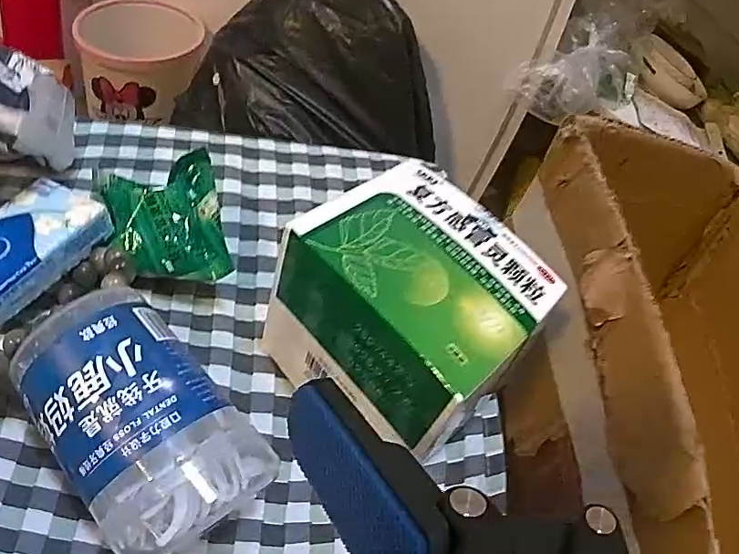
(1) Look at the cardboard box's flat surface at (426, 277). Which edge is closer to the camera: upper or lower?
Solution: lower
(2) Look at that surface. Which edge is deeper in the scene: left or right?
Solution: right
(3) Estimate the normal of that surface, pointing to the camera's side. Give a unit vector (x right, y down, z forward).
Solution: (0.22, -0.66, -0.72)
